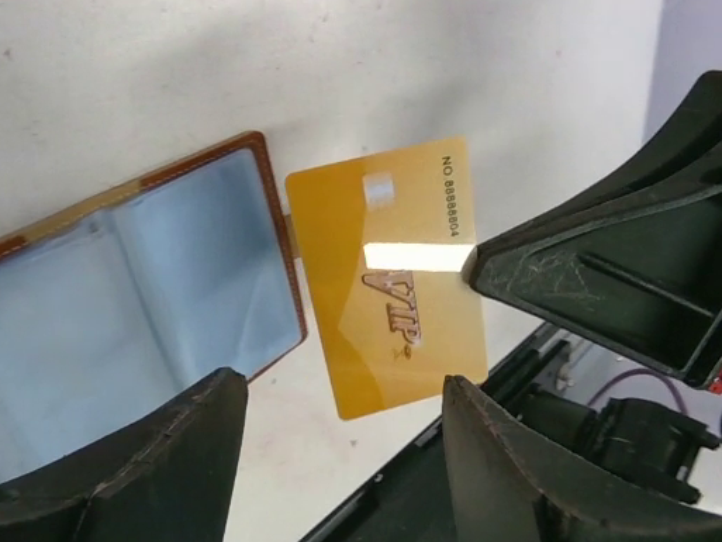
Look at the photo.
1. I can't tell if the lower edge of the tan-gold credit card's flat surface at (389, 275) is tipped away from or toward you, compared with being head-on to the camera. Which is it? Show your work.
Normal (right, down, forward): (0.09, 0.28, -0.96)
Result: Away.
